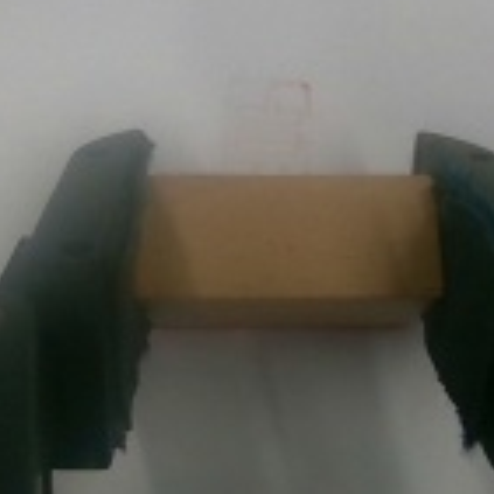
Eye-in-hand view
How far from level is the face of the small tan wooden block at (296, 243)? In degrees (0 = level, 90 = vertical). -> 2°
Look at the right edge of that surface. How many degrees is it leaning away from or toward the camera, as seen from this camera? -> 7° away from the camera
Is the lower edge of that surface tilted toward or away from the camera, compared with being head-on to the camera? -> toward the camera
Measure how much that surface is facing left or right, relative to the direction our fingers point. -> 1° right
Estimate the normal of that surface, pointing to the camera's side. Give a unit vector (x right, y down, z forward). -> [0.06, -0.25, -0.97]
